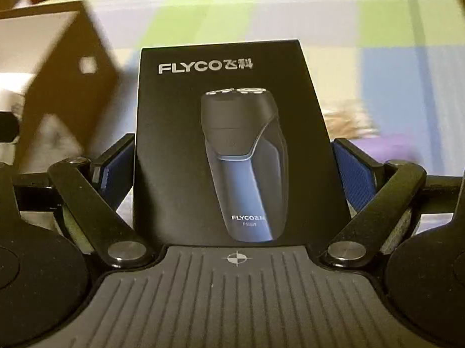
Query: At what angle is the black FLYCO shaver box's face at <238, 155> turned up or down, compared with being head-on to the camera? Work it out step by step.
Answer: Normal (right, down, forward): (-0.01, -0.42, -0.91)
Result: 28 degrees up
